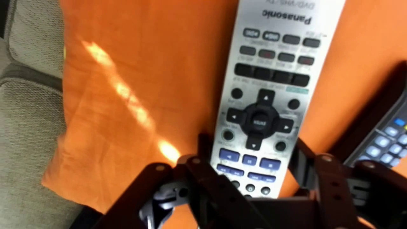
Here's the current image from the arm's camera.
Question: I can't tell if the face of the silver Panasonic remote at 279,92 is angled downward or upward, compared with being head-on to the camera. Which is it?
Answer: Down.

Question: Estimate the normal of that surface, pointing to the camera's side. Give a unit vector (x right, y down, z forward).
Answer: [-0.12, 0.33, -0.94]

